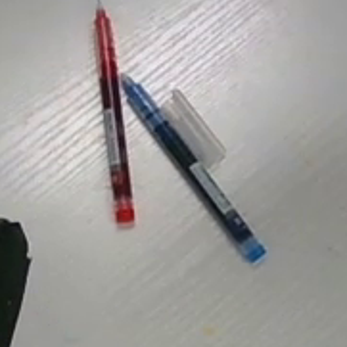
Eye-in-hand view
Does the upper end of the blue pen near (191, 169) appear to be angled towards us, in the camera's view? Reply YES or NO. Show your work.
Ends: upper (122, 76); lower (261, 260)
Axis, lower to upper (right, down, forward): x=-0.59, y=-0.78, z=0.20
Result: NO
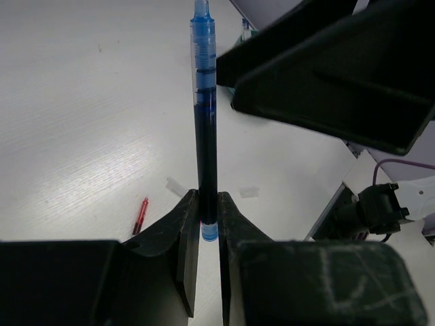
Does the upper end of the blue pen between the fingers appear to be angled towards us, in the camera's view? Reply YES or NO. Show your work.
Ends: upper (203, 0); lower (209, 240)
Axis, lower to upper (right, down, forward): x=0.00, y=-0.86, z=-0.51
Result: YES
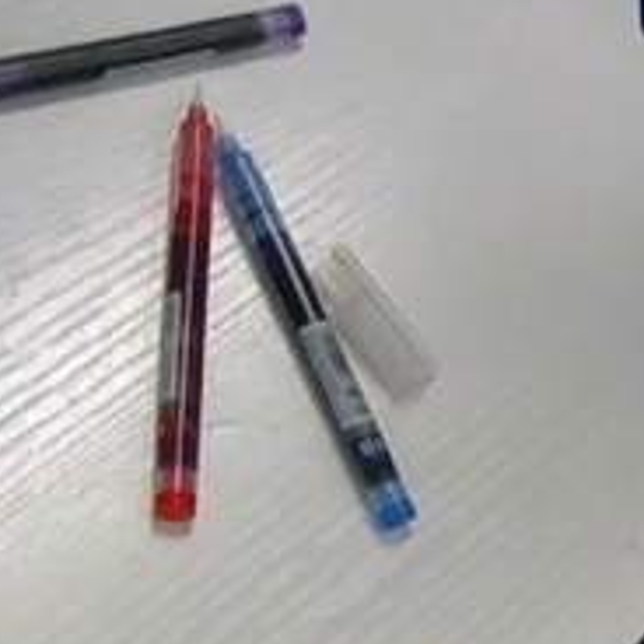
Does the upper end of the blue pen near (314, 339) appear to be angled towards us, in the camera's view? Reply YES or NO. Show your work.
Ends: upper (219, 135); lower (405, 529)
Axis, lower to upper (right, down, forward): x=-0.37, y=-0.86, z=0.36
Result: NO
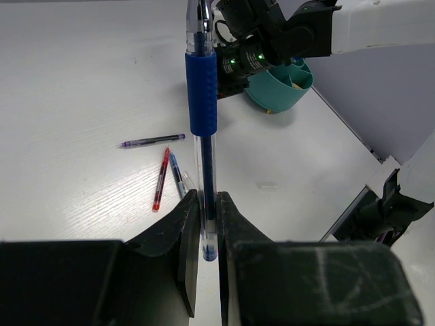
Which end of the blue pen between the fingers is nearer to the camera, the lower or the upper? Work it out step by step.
Ends: lower (210, 261); upper (199, 0)
Axis, upper to lower (right, down, forward): x=0.01, y=0.80, z=0.60
Result: the upper end
